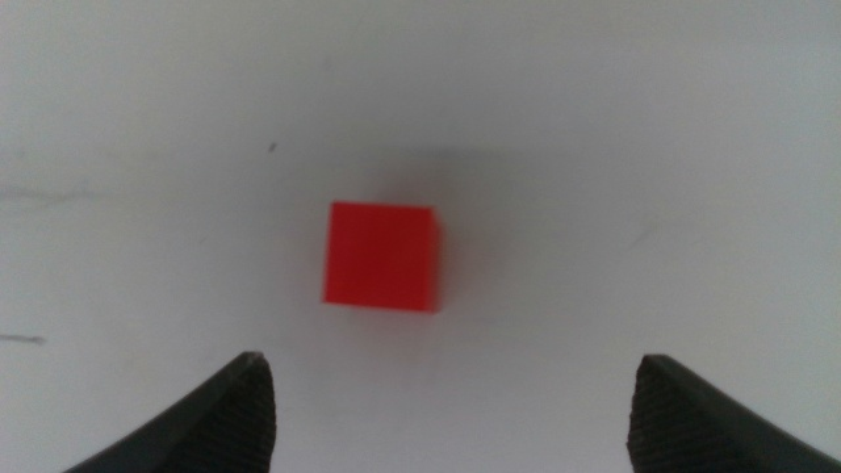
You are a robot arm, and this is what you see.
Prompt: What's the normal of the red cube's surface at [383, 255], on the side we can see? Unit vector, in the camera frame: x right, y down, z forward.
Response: x=-0.09, y=0.00, z=-1.00

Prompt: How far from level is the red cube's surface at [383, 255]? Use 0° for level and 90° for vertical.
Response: 7 degrees

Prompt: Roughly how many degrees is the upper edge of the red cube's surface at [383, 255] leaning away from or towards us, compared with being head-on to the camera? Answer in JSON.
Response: {"direction": "towards", "degrees": 2}

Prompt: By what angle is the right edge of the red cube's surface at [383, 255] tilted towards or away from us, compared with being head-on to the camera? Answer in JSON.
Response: {"direction": "towards", "degrees": 9}

